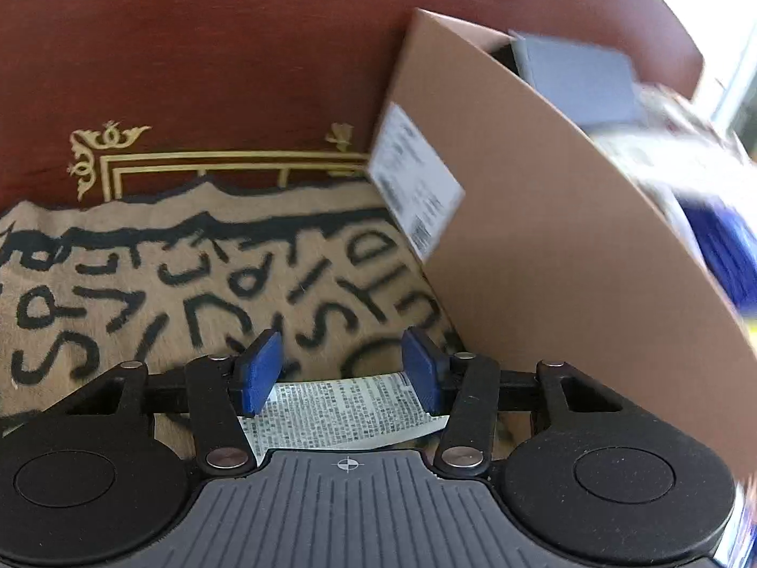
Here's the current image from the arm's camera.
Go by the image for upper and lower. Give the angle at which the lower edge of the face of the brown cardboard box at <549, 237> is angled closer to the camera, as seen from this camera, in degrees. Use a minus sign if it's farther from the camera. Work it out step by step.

Normal (right, down, forward): x=-0.87, y=0.14, z=-0.46
Result: -6

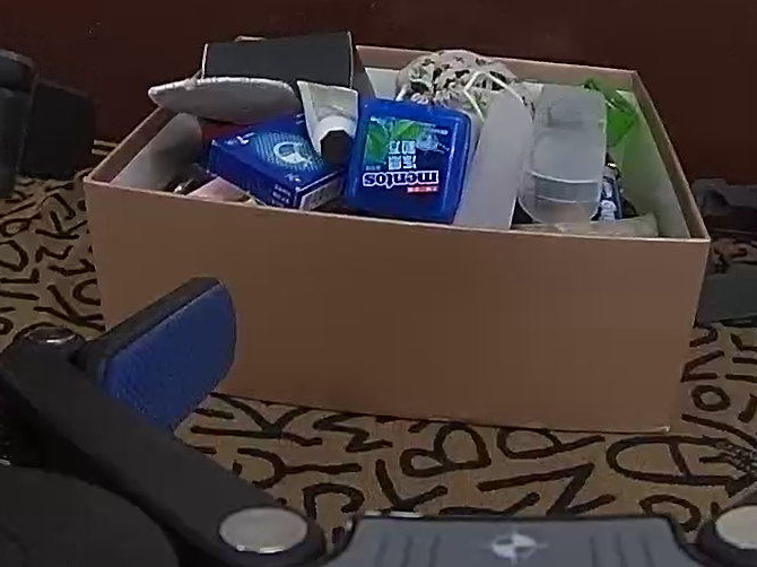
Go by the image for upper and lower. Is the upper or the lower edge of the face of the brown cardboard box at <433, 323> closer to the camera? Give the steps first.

Normal (right, down, forward): x=-0.14, y=0.55, z=-0.83
Result: Upper

